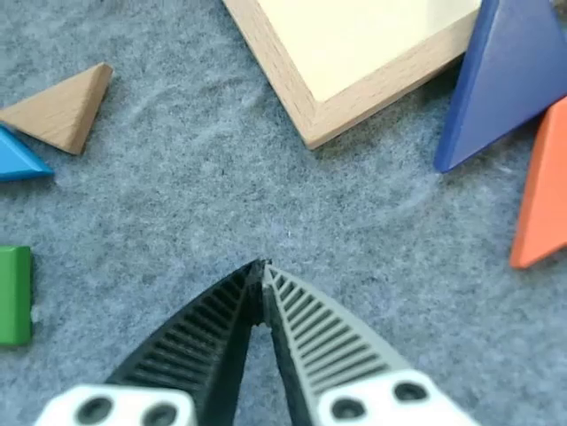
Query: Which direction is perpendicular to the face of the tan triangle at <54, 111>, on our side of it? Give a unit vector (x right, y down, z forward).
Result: x=-0.15, y=-0.05, z=-0.99
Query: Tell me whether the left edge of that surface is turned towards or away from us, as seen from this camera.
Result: Away from us.
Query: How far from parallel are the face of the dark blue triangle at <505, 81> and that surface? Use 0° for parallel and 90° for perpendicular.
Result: 14°.
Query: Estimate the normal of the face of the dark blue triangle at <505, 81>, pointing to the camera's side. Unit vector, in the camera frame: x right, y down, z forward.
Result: x=-0.06, y=0.18, z=-0.98
